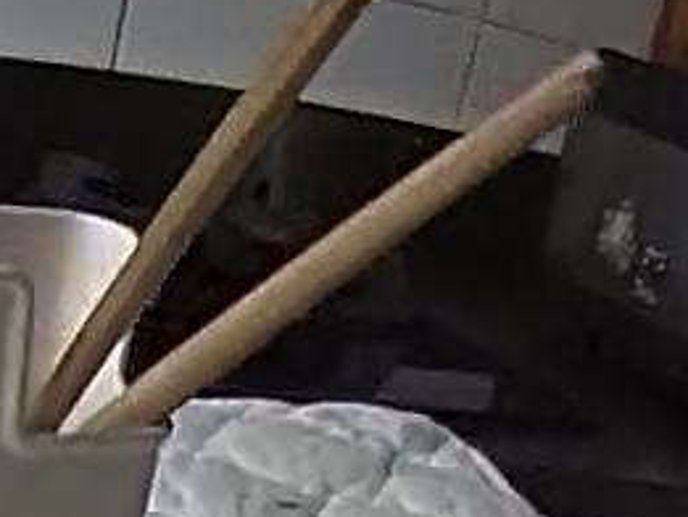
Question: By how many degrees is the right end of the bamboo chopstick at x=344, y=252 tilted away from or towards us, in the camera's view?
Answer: towards us by 4 degrees

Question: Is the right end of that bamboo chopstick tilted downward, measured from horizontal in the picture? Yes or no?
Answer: no

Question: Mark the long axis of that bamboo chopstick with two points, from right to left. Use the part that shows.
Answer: x=604, y=65 and x=88, y=449

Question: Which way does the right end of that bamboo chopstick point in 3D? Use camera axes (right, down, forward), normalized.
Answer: x=0.79, y=-0.61, z=-0.07

